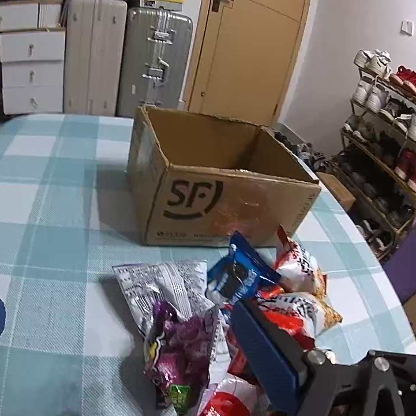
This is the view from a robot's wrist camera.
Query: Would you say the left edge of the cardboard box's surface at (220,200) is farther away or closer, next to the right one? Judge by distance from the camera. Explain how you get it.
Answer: Normal (right, down, forward): (0.27, 0.64, -0.72)
Result: Closer
